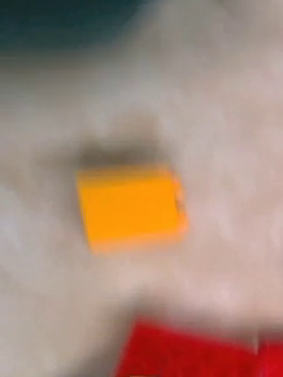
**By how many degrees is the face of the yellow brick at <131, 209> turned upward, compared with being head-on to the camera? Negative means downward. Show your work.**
Normal (right, down, forward): [0.00, -0.07, -1.00]
Result: 2

